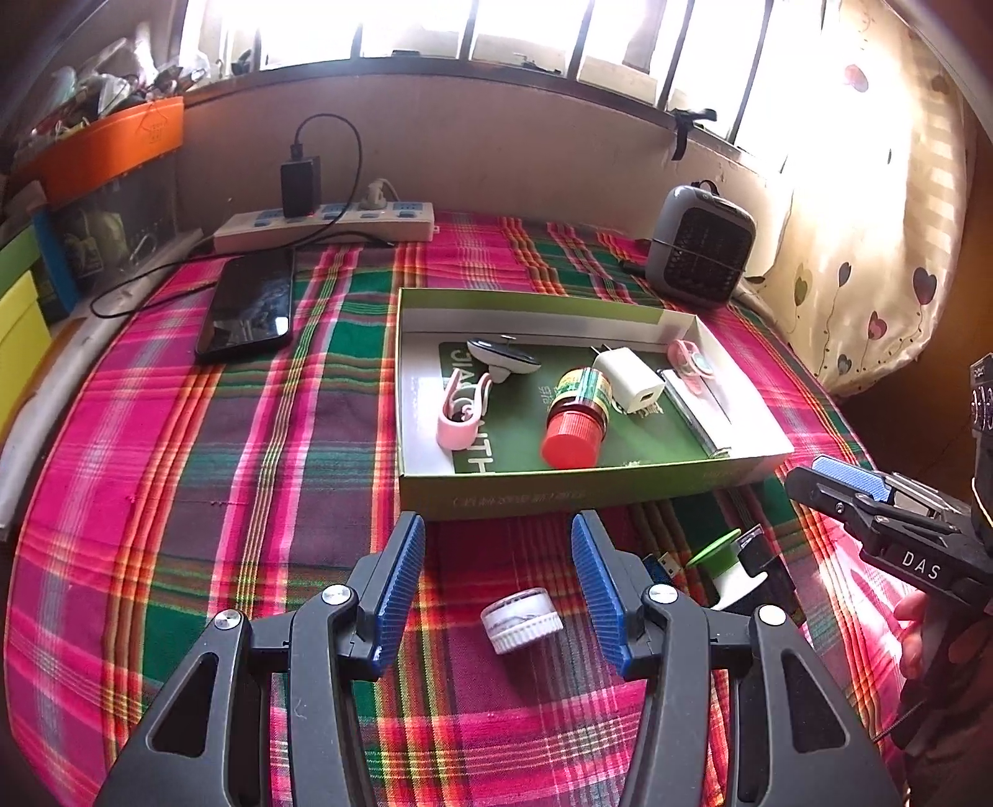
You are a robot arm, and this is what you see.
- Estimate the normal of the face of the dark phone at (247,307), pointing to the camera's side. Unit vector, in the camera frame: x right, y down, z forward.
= [0.19, -0.69, -0.70]
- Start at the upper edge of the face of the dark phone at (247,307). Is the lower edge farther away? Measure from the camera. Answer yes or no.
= No.
